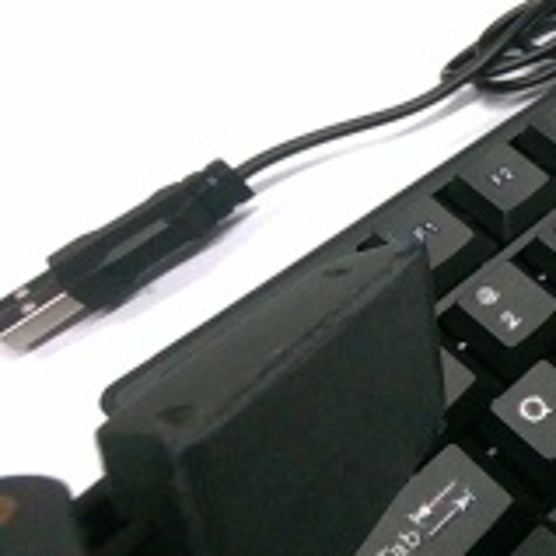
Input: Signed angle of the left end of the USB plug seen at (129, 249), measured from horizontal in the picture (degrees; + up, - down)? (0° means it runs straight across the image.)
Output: -34
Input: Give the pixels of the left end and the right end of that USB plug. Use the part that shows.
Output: (0, 336) and (237, 174)
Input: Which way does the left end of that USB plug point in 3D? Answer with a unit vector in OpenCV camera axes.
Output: x=-0.74, y=0.67, z=-0.05
